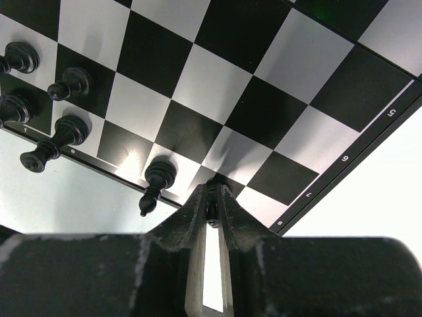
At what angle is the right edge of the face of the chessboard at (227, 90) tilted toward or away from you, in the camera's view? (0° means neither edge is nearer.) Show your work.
Normal (right, down, forward): x=-0.16, y=0.57, z=-0.80
Result: toward me by 7 deg
